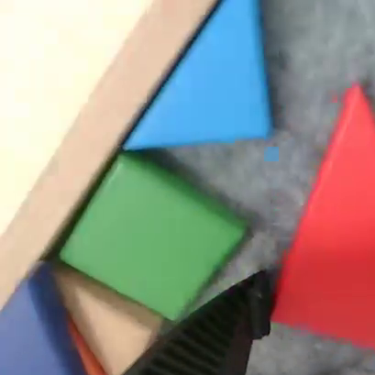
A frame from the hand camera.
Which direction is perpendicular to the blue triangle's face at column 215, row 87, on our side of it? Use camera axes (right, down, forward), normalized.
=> (-0.19, 0.38, -0.91)
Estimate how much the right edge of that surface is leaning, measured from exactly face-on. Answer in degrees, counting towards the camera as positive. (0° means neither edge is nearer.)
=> 8
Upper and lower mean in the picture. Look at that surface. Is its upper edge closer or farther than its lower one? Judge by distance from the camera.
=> Closer
